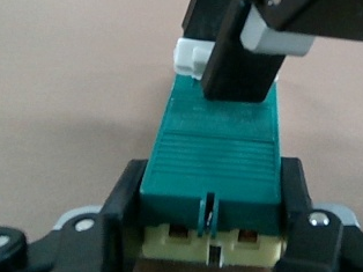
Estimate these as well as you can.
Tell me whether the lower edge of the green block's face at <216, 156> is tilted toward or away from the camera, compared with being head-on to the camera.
Toward the camera

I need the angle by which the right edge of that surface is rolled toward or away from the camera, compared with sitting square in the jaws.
6 deg away from the camera

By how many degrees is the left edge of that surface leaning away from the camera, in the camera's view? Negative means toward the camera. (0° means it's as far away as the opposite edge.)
-4

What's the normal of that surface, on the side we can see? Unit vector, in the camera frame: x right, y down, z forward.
[0.01, -0.75, -0.66]

